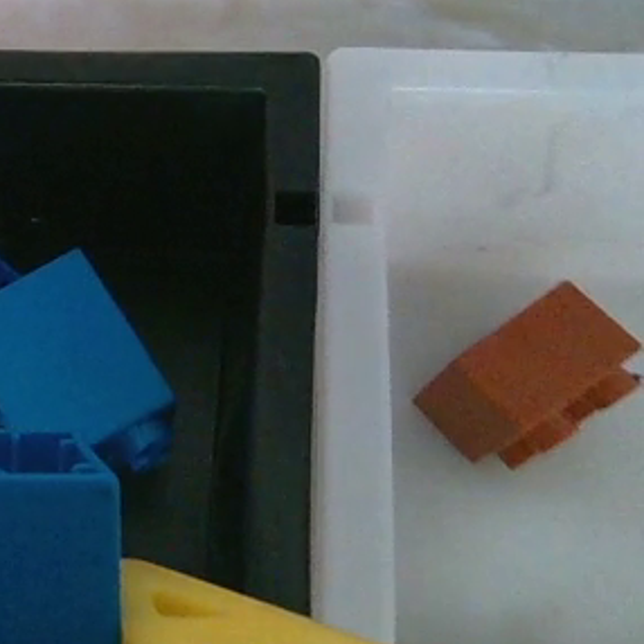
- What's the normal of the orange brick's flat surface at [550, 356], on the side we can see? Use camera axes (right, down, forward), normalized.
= [0.22, -0.31, -0.92]
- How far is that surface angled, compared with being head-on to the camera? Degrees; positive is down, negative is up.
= -18
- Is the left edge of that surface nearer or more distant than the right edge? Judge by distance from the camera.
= Nearer
